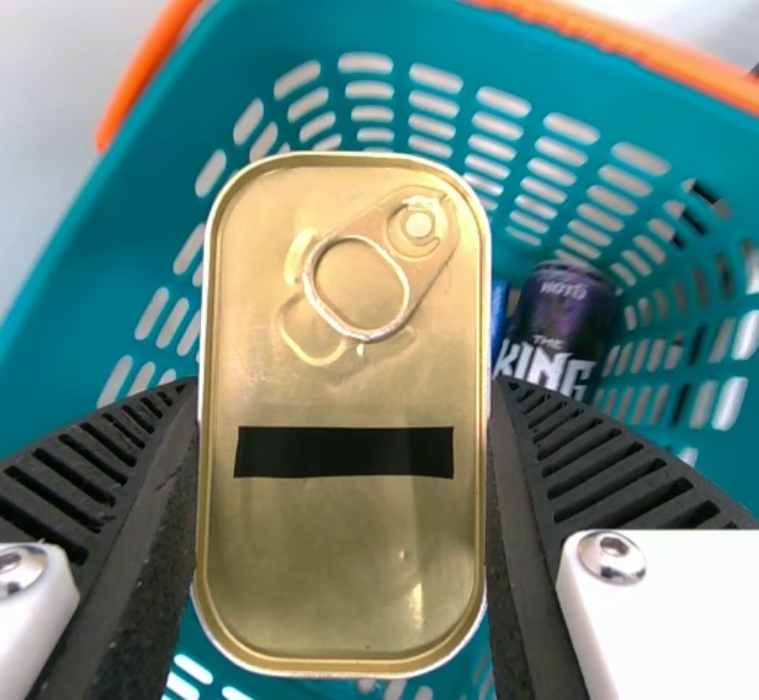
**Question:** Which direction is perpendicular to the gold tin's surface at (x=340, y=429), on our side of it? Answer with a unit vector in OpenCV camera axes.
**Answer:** x=-0.02, y=-0.08, z=-1.00

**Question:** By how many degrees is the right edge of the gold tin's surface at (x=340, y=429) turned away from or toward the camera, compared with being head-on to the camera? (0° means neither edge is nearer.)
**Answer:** 5 degrees toward

